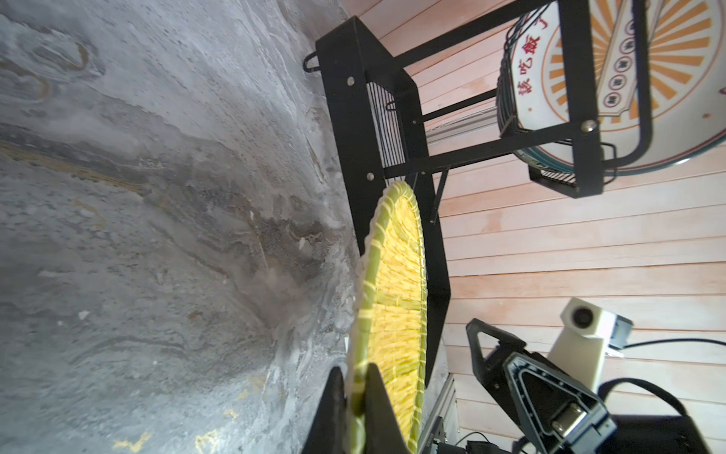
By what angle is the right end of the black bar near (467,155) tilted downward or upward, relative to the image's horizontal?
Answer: Upward by 14°
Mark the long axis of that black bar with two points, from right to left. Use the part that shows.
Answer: (581,127) and (384,176)
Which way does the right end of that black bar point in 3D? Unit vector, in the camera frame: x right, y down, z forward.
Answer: [0.88, -0.12, -0.46]
